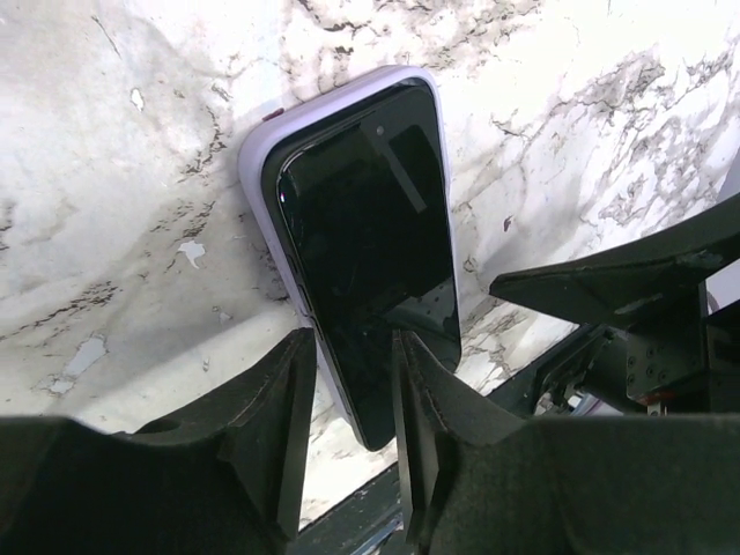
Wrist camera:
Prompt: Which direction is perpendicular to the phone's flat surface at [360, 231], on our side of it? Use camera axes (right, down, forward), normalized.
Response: [0.62, 0.37, -0.69]

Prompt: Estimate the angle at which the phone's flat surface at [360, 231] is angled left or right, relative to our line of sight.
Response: 40° right.

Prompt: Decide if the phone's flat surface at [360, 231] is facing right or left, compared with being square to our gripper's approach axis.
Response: Right.

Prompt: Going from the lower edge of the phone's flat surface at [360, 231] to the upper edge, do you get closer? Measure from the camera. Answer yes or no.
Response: Yes.

